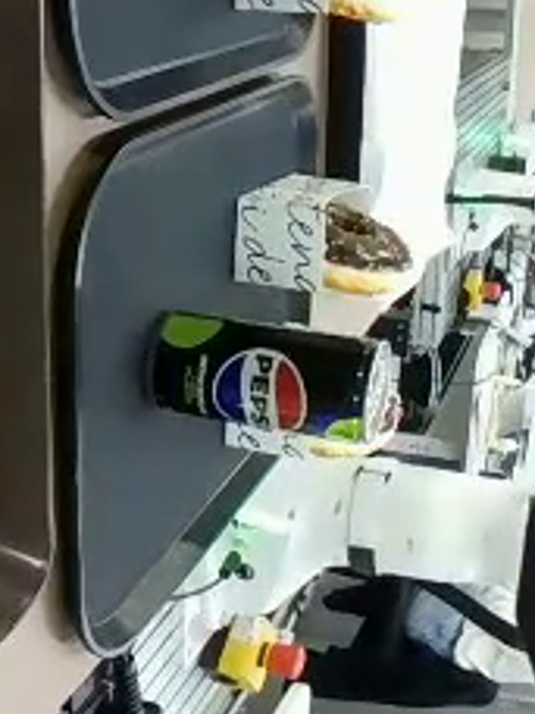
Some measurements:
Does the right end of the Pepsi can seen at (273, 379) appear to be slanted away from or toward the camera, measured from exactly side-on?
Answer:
Toward the camera
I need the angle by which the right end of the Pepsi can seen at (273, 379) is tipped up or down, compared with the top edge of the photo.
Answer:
6° down
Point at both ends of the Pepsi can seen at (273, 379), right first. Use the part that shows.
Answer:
(399, 392) and (147, 364)
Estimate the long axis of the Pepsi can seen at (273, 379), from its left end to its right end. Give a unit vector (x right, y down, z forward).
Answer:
[0.94, 0.10, -0.32]
